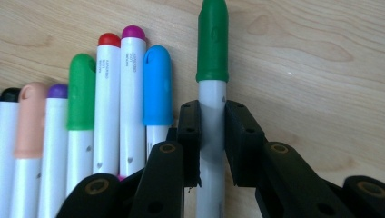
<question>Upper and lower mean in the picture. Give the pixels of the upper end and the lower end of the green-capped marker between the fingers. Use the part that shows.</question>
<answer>column 215, row 0 and column 212, row 81</answer>
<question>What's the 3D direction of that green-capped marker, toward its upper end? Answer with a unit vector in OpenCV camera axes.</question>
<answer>(0.03, -1.00, 0.02)</answer>
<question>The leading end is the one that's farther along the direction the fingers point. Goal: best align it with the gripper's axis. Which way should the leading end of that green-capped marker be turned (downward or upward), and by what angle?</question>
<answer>turn it down by 71 degrees</answer>
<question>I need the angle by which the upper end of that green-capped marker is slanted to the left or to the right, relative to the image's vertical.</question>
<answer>right by 2 degrees</answer>
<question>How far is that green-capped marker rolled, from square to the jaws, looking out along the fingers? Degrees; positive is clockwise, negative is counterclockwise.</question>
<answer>2</answer>
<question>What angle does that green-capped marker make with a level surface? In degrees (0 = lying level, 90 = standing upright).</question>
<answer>2 degrees</answer>
